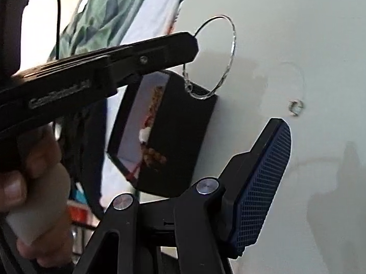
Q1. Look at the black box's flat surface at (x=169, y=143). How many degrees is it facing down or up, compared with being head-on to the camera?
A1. down by 16 degrees

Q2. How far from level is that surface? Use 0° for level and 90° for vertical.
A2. 87 degrees

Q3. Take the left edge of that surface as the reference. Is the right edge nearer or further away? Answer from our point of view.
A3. further away

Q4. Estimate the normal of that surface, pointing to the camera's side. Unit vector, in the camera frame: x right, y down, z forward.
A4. [0.48, 0.23, -0.85]

